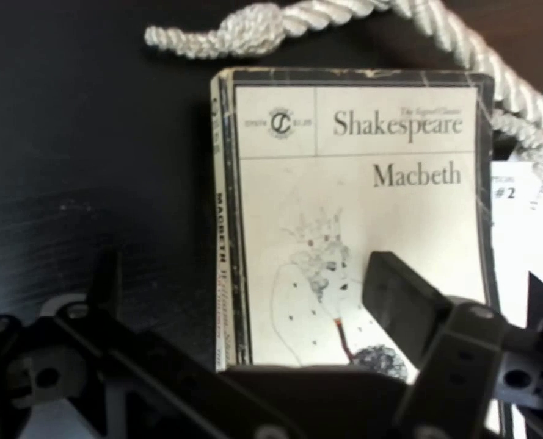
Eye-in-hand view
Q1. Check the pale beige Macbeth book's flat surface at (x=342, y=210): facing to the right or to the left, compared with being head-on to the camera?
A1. Right.

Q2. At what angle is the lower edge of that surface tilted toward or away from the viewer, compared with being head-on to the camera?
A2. 0 deg.

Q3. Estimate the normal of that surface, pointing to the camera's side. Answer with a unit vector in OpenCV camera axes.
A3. [0.44, 0.02, -0.90]

